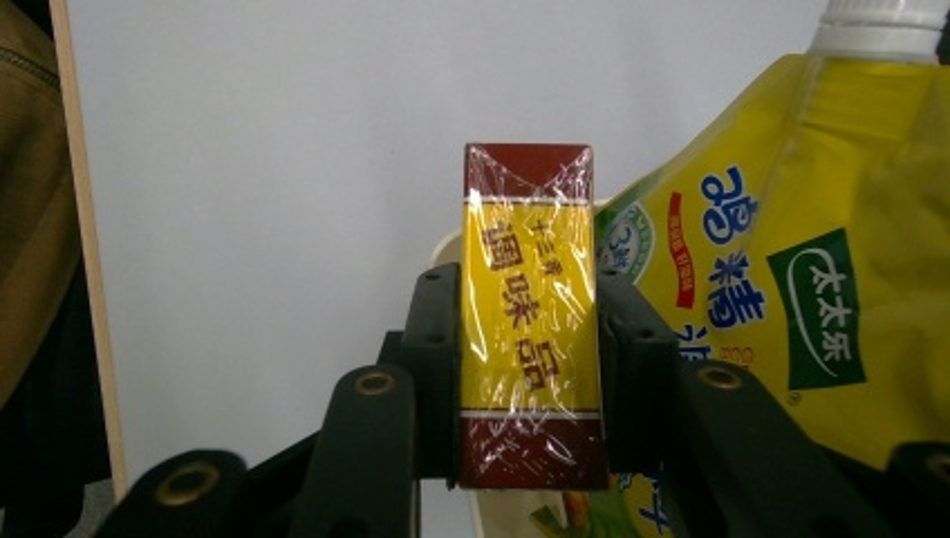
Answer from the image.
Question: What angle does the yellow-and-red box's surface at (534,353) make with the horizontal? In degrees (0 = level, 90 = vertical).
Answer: 10 degrees

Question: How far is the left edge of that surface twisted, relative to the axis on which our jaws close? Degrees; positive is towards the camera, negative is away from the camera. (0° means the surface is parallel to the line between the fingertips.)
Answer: 0

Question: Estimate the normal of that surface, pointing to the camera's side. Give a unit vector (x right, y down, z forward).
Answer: (0.00, -0.23, -0.97)

